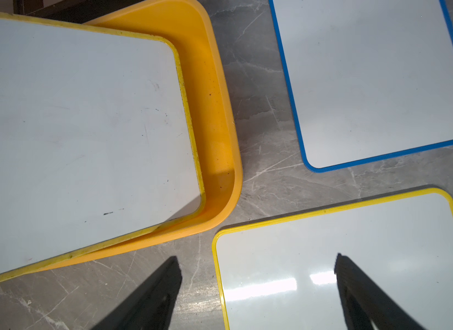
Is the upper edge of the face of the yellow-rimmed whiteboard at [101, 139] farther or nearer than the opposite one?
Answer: farther
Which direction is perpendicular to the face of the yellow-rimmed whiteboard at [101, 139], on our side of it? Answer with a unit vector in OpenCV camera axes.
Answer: x=0.42, y=-0.17, z=-0.89
